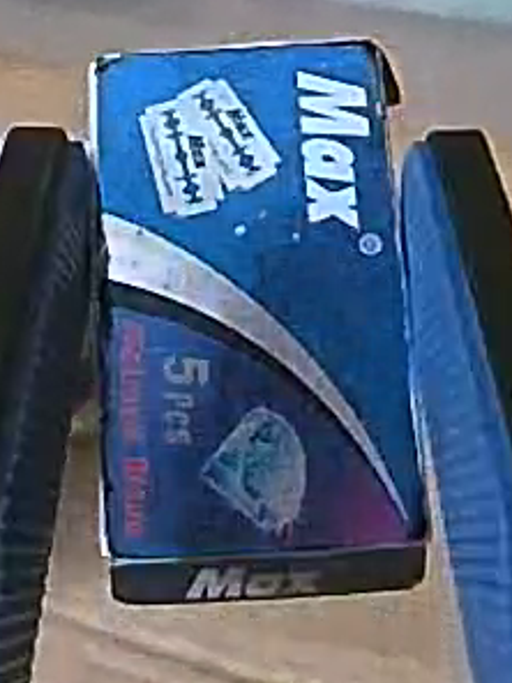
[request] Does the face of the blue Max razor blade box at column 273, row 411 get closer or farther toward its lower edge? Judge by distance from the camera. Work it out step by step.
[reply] Normal (right, down, forward): x=0.05, y=-0.23, z=-0.97
Result: Closer.
